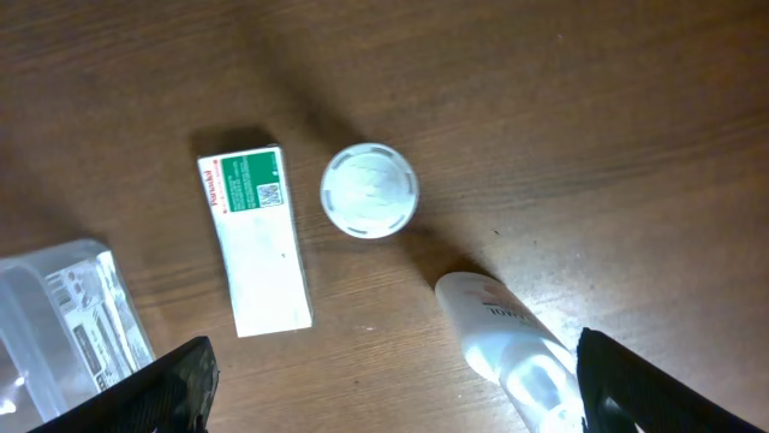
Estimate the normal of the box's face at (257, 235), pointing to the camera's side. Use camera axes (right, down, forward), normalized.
x=0.07, y=0.15, z=-0.99
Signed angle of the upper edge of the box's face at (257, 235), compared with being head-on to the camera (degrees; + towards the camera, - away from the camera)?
12
